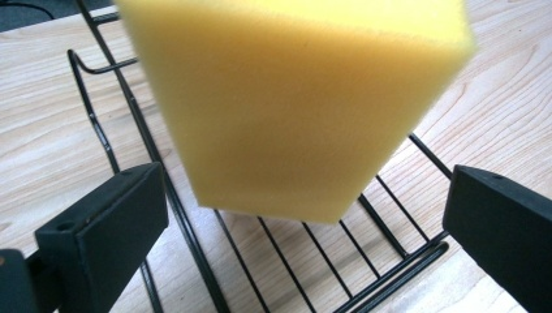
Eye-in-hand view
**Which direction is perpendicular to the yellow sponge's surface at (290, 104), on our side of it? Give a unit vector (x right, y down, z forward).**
(-0.12, 0.84, -0.52)

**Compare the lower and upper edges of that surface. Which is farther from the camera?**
lower

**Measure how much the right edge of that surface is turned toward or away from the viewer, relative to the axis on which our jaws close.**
toward by 7 degrees

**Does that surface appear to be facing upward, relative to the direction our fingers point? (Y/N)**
N

